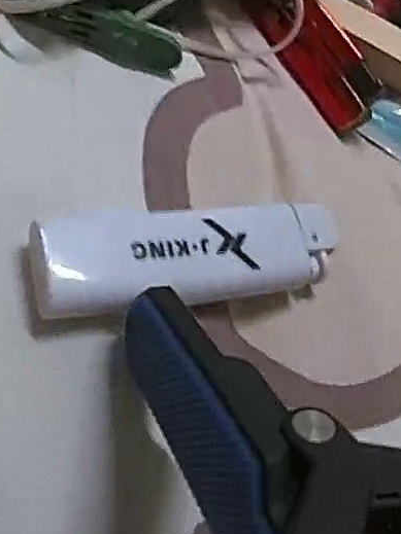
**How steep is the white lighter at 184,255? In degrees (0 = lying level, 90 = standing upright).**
2 degrees

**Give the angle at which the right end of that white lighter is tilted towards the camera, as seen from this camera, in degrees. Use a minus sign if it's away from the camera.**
-29

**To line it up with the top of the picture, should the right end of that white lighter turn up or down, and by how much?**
turn it down by 4 degrees

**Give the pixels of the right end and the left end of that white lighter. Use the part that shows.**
337,240 and 28,263

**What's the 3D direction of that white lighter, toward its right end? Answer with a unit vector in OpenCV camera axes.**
[0.87, -0.05, 0.48]

